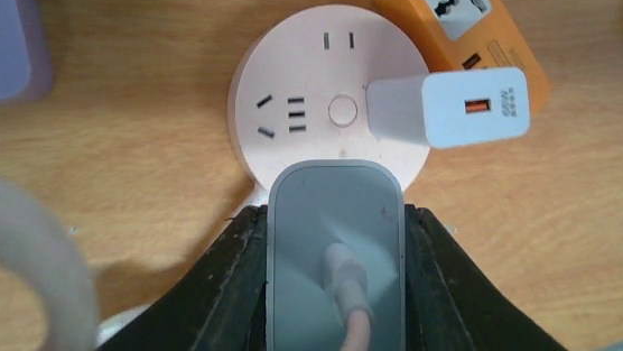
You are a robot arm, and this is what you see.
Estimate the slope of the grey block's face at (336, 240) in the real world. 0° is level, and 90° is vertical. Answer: 17 degrees
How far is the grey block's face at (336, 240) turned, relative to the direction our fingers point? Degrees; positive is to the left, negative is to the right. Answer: -5
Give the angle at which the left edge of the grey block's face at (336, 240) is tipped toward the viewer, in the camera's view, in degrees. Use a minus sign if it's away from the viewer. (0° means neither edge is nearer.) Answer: 4
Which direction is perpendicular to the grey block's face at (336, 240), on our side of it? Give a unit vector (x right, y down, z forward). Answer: (0.01, 0.04, -1.00)
